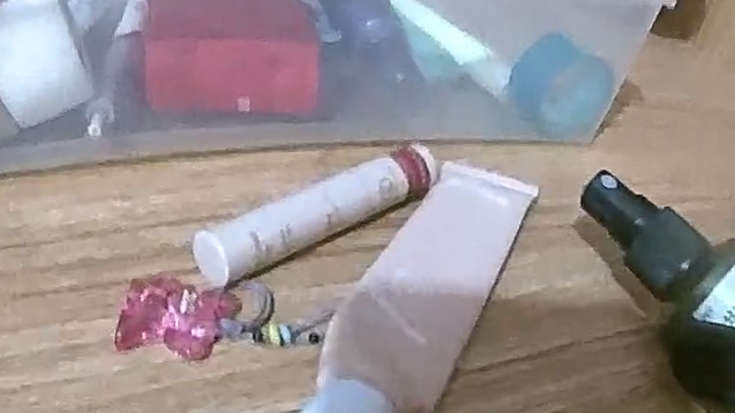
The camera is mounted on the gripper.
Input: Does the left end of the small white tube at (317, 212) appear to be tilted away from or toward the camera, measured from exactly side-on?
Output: toward
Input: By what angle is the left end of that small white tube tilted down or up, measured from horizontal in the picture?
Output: 24 degrees down
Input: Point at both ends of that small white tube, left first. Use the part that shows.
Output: (198, 267) and (436, 160)
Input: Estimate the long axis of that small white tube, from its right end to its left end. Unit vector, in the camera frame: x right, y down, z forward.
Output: x=-0.69, y=0.32, z=-0.65
